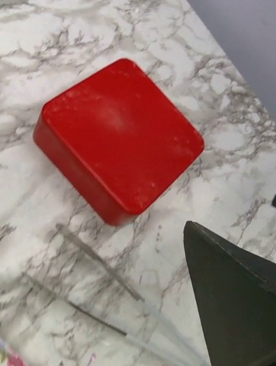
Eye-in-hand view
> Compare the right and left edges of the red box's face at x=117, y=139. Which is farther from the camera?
Right.
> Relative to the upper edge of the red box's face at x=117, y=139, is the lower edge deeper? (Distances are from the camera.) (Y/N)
N
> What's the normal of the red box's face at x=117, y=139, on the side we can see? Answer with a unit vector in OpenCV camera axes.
x=0.44, y=-0.34, z=-0.83
